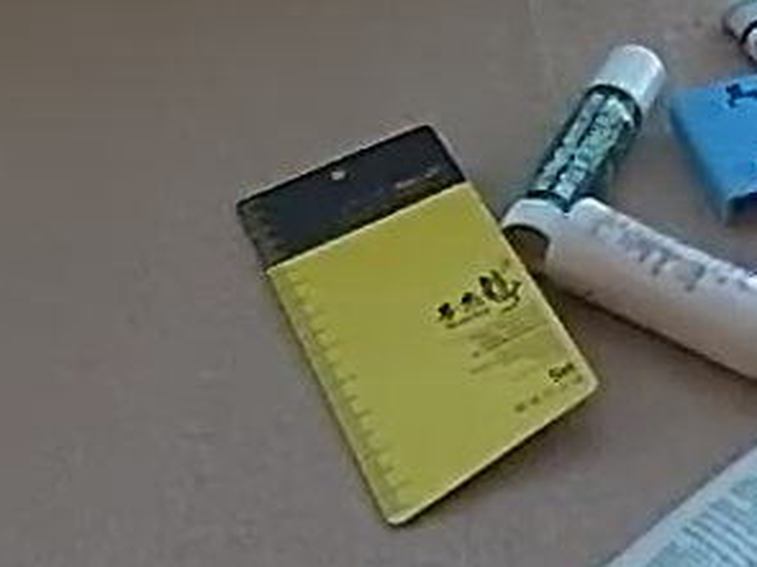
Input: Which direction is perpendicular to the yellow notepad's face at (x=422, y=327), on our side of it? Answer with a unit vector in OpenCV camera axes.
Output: [-0.24, -0.62, -0.74]
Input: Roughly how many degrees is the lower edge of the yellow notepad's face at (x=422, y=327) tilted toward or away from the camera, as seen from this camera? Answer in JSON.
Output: {"direction": "toward", "degrees": 38}
